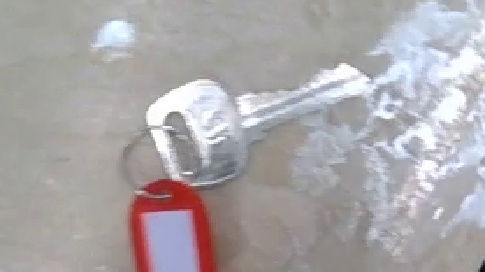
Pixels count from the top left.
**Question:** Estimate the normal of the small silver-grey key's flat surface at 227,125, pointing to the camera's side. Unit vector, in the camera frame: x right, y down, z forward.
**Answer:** [0.03, -0.01, -1.00]

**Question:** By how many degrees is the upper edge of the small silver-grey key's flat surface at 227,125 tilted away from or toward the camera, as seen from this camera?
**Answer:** Away from the camera by 1°

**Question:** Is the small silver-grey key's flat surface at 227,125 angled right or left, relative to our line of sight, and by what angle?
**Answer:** Right by 1°

